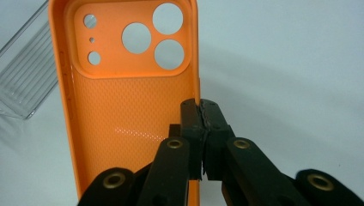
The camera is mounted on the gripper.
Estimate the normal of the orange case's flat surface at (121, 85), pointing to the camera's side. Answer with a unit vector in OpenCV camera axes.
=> (-0.02, 0.18, -0.98)
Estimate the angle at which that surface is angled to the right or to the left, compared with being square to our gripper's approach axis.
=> 1 degree left
